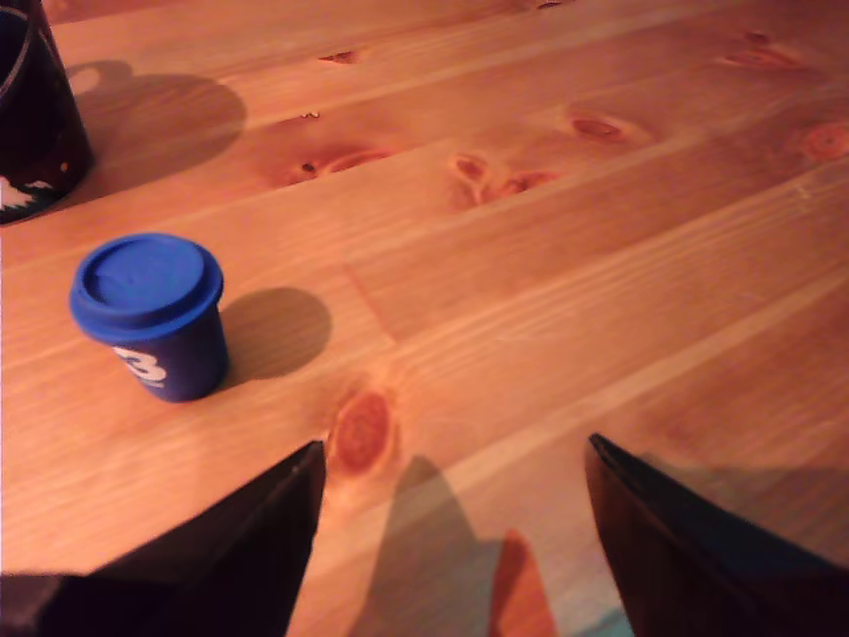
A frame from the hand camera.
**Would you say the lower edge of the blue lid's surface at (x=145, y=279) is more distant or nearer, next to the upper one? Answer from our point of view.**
Nearer

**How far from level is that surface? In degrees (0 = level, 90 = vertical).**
1°

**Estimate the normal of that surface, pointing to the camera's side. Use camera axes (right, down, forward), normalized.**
x=0.03, y=-0.65, z=-0.76

